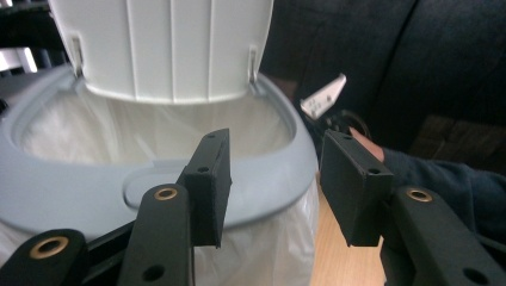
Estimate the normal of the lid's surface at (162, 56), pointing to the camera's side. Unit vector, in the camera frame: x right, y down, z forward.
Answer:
[0.26, 0.46, -0.85]
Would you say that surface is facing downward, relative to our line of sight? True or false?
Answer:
true
